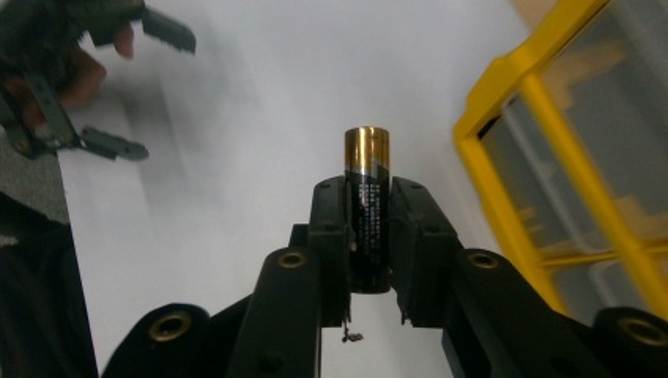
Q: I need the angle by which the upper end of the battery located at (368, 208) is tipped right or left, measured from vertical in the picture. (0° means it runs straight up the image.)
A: 0 degrees.
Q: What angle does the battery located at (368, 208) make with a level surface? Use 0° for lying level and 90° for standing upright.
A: 16 degrees.
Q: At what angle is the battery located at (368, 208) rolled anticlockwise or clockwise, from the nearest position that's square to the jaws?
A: 0 degrees.
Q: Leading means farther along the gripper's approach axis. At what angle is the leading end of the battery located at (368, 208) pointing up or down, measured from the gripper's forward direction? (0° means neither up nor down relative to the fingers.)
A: 71 degrees up.
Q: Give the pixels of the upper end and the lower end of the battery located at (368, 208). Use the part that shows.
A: (368, 126) and (368, 292)
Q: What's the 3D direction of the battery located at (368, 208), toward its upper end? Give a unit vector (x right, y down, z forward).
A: (0.00, -1.00, 0.01)
